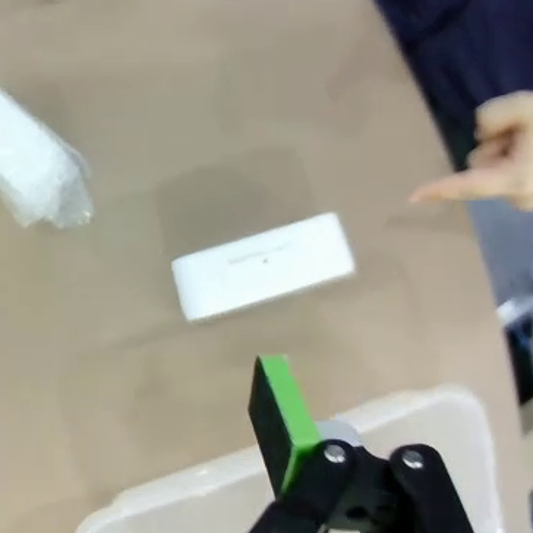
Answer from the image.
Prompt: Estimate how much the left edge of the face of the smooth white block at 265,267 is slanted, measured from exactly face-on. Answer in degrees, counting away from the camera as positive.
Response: -10

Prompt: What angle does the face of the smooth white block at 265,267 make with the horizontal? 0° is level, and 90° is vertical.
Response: 1 deg

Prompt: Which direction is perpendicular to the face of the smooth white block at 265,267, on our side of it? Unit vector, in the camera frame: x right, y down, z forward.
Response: x=0.18, y=-0.03, z=-0.98

